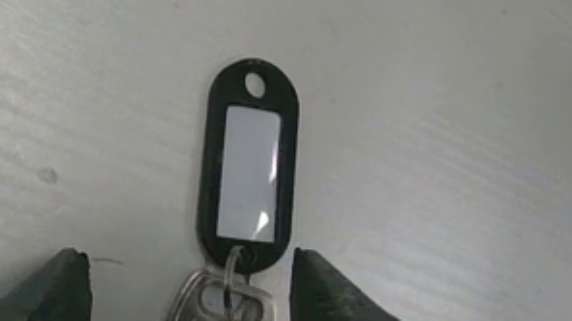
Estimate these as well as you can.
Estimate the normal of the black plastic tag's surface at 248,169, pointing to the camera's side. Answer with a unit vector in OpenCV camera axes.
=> [0.53, -0.13, -0.84]
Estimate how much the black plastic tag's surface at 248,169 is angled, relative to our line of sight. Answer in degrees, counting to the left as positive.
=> -29
